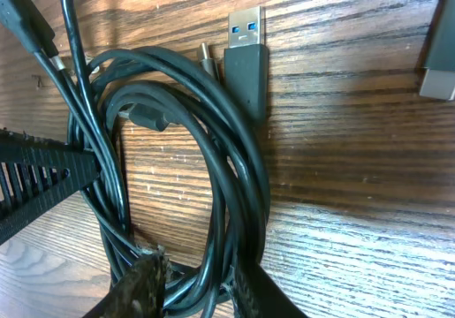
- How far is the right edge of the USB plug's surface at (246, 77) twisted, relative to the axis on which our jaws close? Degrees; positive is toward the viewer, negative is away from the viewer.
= 33
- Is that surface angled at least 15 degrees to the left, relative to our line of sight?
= yep
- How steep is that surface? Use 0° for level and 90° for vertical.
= 6 degrees
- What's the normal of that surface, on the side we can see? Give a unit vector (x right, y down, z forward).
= x=-0.48, y=0.18, z=-0.86
